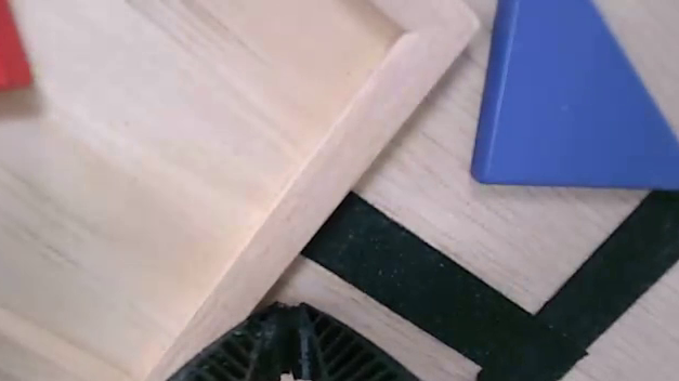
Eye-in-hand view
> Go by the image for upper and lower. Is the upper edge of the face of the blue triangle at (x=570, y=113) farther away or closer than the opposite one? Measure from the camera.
closer
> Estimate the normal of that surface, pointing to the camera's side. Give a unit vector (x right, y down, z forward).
[0.01, 0.25, -0.97]
